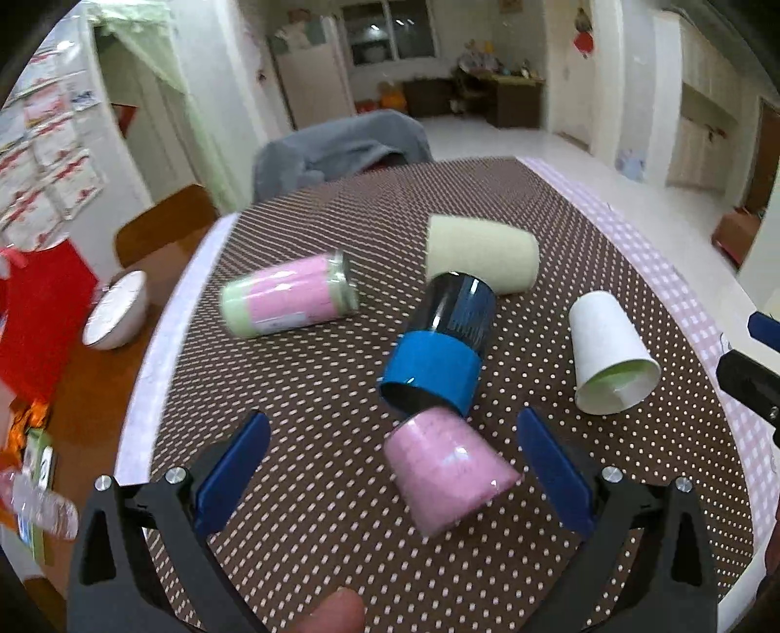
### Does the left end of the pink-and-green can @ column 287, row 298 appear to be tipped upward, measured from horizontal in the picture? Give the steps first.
Ends: left column 221, row 317; right column 354, row 280
Result: no

